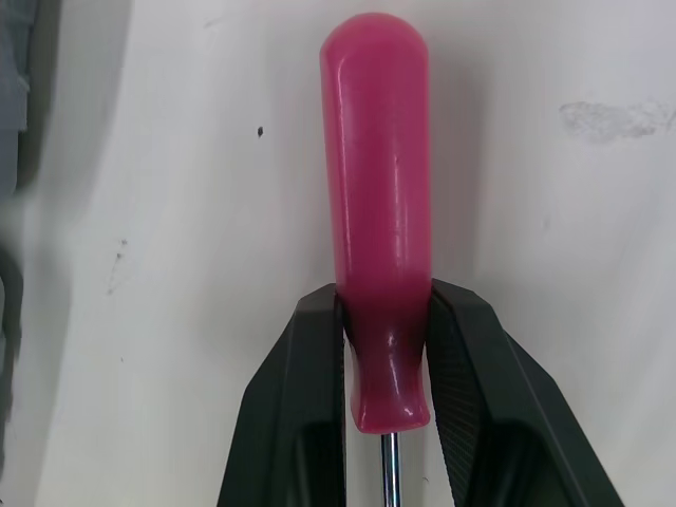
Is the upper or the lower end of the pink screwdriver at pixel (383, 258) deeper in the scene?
the lower end
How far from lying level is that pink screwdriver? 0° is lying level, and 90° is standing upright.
1 degree
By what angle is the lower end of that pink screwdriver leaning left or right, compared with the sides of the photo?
3 degrees right
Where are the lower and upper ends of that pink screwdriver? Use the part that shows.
(396, 506) and (368, 13)
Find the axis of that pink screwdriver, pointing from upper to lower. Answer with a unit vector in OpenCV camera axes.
[0.08, 0.97, 0.23]
